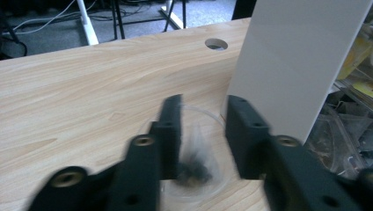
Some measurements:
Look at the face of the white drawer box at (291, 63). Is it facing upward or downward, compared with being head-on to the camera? downward
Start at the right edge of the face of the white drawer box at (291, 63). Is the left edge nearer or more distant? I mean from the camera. more distant
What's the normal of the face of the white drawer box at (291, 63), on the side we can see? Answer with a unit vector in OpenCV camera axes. (-0.92, 0.23, -0.33)
